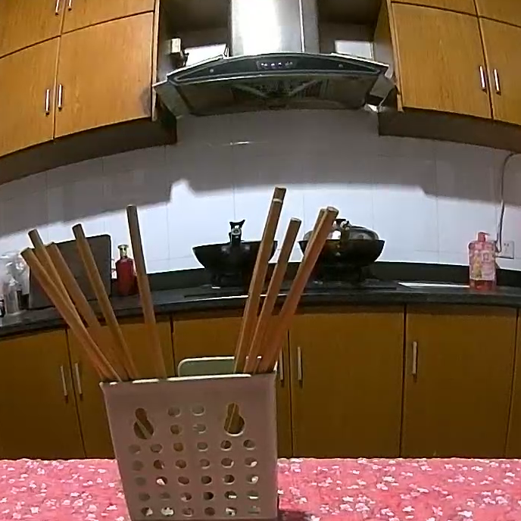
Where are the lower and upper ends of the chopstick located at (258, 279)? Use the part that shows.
(237, 372) and (280, 187)
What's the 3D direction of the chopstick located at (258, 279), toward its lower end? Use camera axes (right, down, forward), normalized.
x=-0.21, y=0.96, z=0.16
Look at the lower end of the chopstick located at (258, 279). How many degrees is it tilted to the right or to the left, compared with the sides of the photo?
13° to the left
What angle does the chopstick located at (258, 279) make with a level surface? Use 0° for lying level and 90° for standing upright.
72°
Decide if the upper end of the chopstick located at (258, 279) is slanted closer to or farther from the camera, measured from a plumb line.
closer to the camera
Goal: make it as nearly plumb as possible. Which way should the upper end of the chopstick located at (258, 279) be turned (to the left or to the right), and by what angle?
turn it 15° to the left
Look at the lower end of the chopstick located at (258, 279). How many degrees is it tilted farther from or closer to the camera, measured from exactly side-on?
12° farther from the camera
